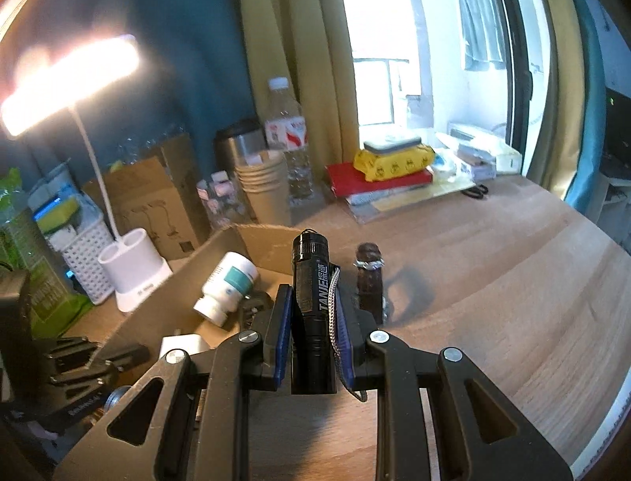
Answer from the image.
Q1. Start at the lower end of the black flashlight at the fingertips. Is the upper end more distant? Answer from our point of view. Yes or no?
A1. Yes.

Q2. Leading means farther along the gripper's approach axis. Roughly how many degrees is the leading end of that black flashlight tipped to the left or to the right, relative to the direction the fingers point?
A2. Left by 3 degrees.

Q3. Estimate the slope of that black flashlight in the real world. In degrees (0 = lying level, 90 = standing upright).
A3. 16 degrees.

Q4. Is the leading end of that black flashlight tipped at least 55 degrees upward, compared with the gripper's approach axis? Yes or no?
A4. No.

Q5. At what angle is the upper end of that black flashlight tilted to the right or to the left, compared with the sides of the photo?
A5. Left by 3 degrees.

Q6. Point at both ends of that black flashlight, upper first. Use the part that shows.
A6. column 306, row 229 and column 315, row 394

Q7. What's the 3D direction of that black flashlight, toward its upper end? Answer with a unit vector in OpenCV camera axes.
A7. (-0.06, -0.80, 0.60)

